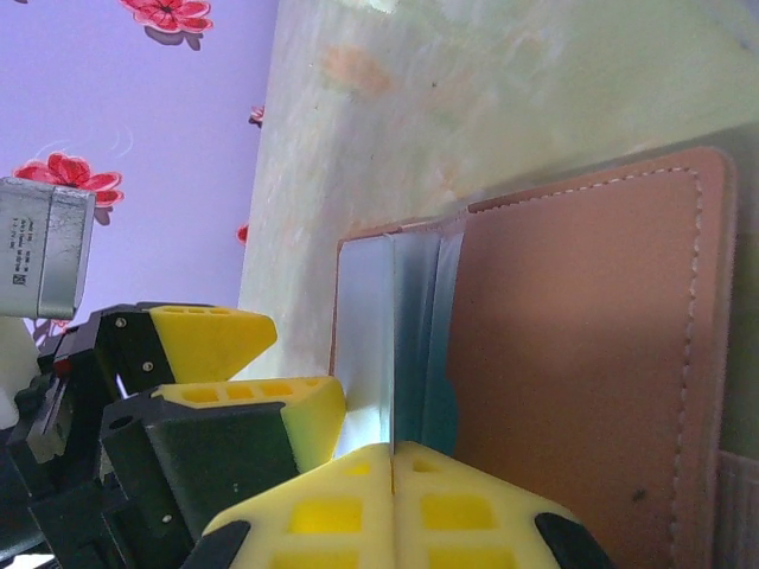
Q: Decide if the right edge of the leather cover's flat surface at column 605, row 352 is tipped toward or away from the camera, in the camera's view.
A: Toward
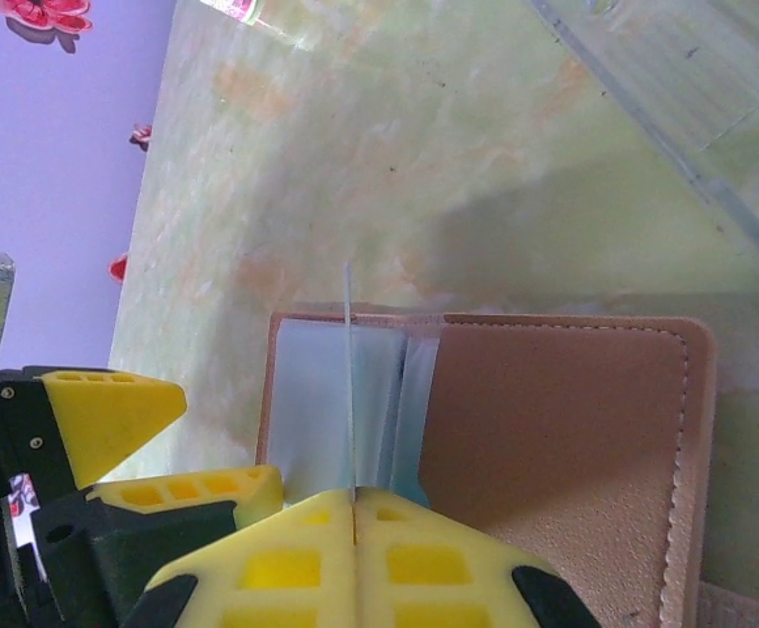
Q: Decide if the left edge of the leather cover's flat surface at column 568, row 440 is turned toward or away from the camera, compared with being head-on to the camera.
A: Away
